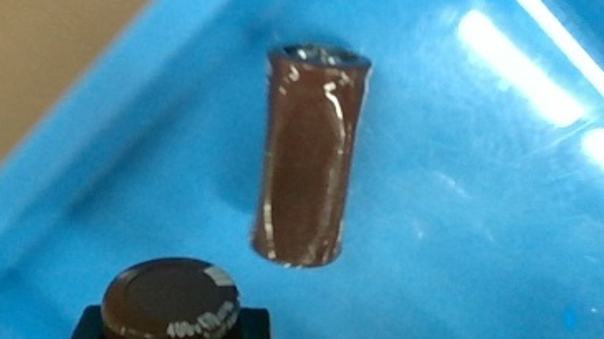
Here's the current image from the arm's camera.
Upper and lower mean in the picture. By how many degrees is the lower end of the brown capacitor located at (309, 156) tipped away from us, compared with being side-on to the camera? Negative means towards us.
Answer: 21
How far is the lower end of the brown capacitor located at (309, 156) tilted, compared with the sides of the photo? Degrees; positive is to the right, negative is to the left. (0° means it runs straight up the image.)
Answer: -9
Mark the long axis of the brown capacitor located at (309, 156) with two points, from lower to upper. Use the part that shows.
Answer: (291, 266) and (326, 47)
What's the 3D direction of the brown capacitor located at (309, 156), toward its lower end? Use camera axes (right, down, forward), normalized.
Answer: [-0.15, 0.92, 0.36]
